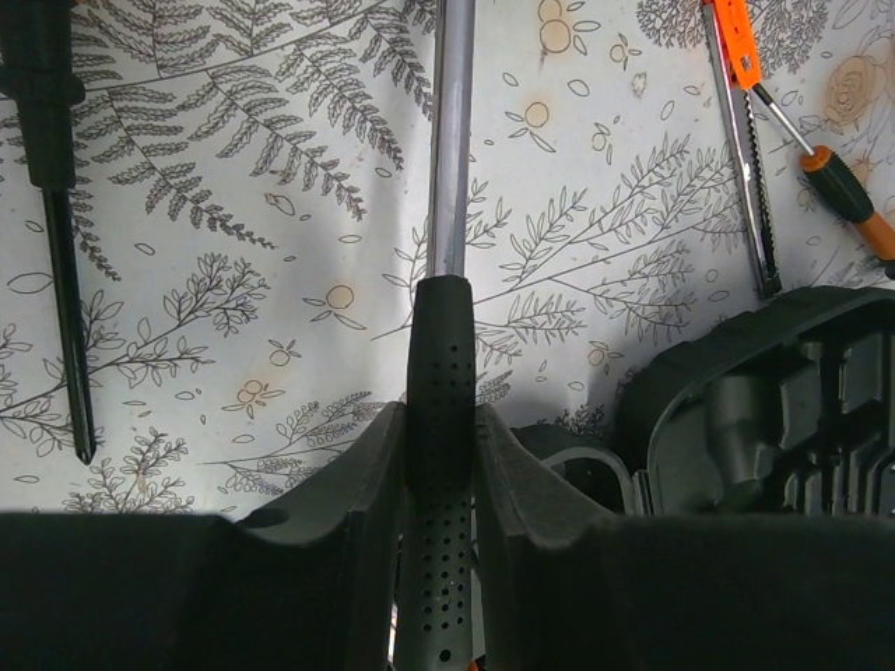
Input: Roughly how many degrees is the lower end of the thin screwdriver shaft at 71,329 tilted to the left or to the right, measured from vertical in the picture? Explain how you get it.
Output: Ends: lower 88,463; upper 55,191
Result: To the right by 7 degrees
